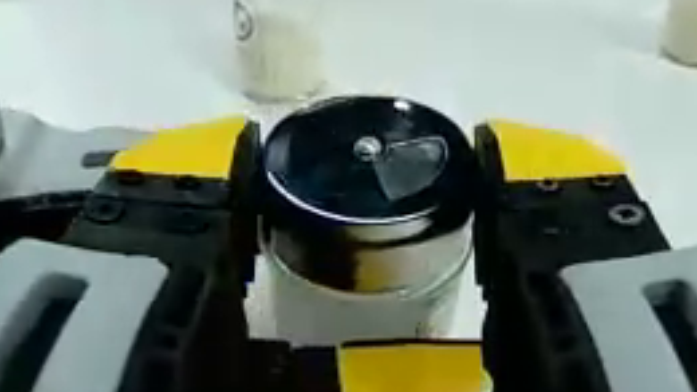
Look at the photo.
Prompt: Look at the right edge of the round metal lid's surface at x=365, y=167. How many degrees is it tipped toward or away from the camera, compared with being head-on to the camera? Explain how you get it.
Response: Normal (right, down, forward): x=0.06, y=-0.64, z=-0.76
Result: 6° away

